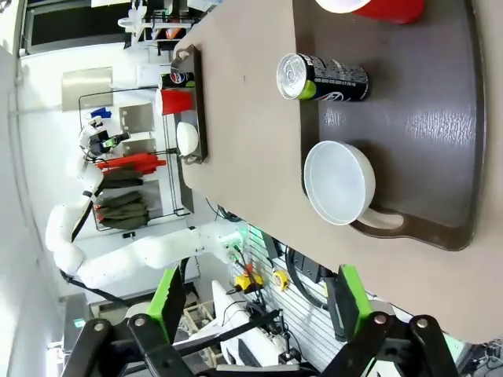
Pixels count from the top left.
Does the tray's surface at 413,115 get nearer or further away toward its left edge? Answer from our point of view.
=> further away
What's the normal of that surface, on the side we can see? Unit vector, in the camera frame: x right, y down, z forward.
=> [-0.87, 0.17, -0.47]
